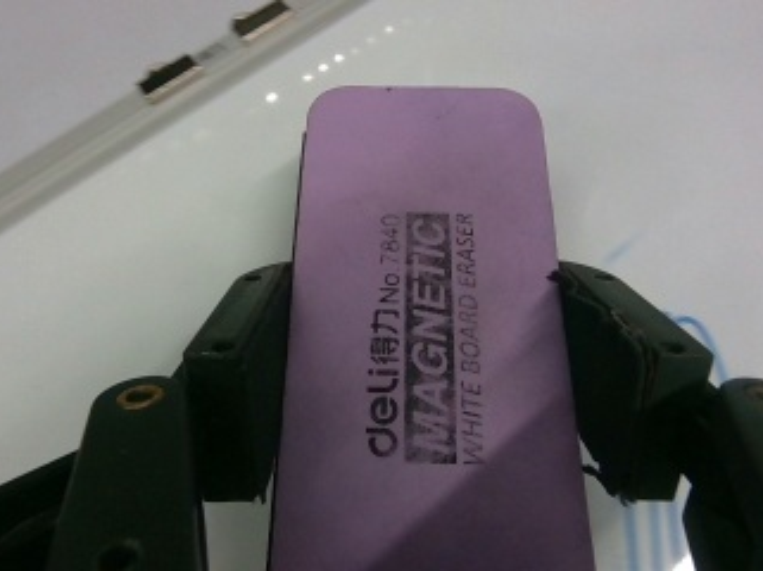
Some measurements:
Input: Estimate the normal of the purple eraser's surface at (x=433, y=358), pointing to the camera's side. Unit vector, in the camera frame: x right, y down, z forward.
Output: [0.00, -0.36, -0.93]
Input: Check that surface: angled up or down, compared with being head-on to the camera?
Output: Up
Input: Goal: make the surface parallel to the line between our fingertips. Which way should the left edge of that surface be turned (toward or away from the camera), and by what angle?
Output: Turn it 1° toward the camera
